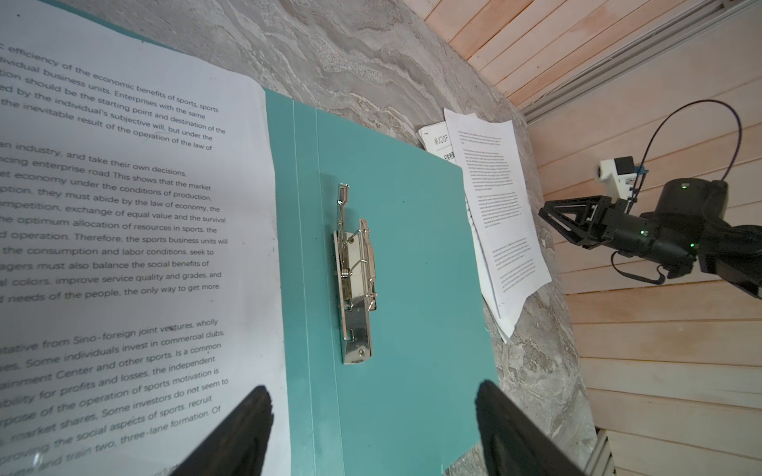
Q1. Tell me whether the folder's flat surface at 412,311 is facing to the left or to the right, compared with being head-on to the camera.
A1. Right

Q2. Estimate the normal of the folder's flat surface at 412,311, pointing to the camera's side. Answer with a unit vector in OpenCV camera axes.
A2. (0.66, -0.23, -0.72)

